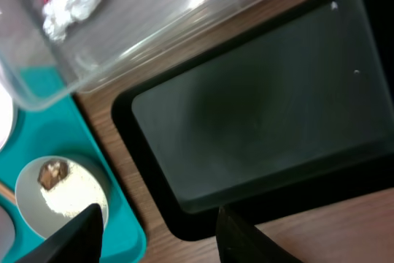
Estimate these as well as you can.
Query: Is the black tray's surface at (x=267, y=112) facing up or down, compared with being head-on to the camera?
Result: Down.
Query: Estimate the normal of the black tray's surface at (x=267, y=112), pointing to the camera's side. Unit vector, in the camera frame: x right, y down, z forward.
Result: x=-0.03, y=0.26, z=-0.97
